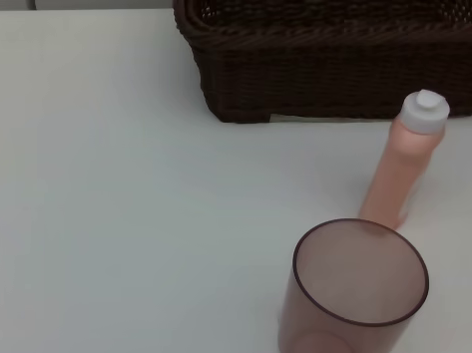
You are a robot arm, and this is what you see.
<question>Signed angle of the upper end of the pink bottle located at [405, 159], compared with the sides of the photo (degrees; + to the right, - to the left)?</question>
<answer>22</answer>
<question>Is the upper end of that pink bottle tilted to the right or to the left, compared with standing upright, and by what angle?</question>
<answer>Right by 1 deg.</answer>
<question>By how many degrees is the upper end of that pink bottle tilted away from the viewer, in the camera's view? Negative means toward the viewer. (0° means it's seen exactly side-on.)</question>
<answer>-42</answer>
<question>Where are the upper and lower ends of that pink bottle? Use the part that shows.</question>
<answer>[433, 91] and [378, 223]</answer>
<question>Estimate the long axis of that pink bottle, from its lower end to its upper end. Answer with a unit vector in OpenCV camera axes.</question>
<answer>x=0.07, y=-0.69, z=-0.72</answer>
